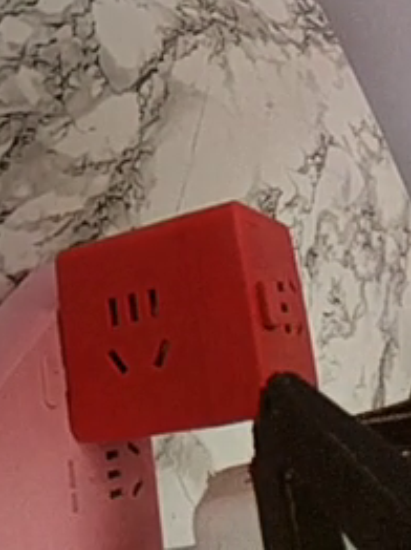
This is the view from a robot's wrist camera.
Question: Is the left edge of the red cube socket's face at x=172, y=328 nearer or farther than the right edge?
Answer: farther

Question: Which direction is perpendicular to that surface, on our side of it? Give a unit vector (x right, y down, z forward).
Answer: (-0.36, -0.07, -0.93)

